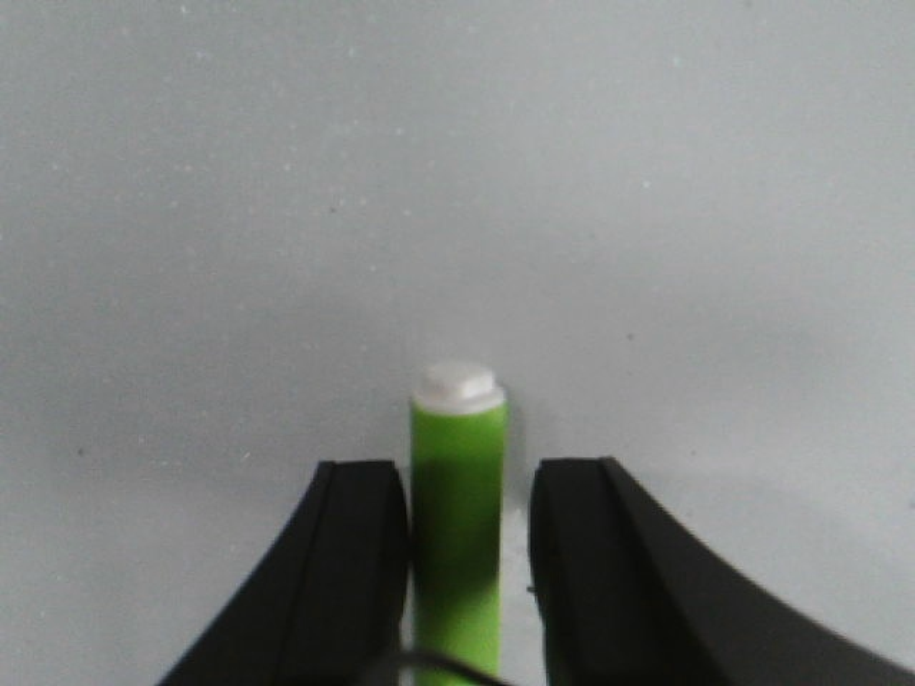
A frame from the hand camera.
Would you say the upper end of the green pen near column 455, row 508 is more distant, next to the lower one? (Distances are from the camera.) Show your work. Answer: Ends: upper column 461, row 362; lower column 449, row 671
Axis, lower to upper (right, down, forward): (0.04, -0.98, -0.21)
Result: Nope
